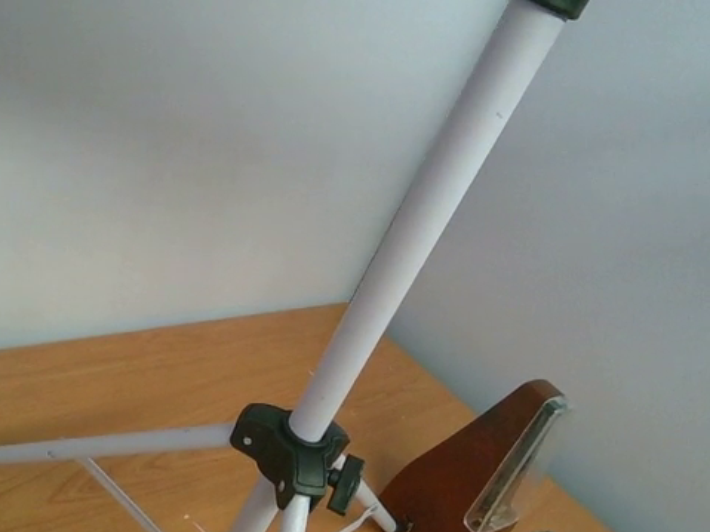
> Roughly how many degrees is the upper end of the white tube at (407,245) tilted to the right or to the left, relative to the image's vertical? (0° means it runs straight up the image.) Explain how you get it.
Ends: upper (539,4); lower (300,438)
Result: Right by 29 deg
